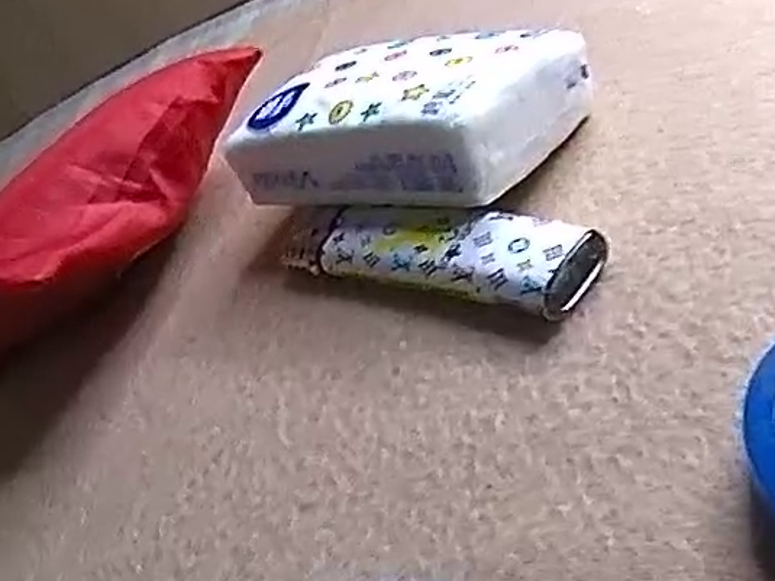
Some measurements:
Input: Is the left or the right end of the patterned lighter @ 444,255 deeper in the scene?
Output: left
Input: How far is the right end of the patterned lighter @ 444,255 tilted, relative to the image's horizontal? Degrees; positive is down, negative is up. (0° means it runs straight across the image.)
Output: 9
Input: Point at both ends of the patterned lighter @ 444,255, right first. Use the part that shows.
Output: 603,286 and 284,236
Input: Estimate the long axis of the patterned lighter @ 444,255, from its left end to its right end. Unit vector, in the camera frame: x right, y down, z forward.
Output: x=0.68, y=0.13, z=-0.72
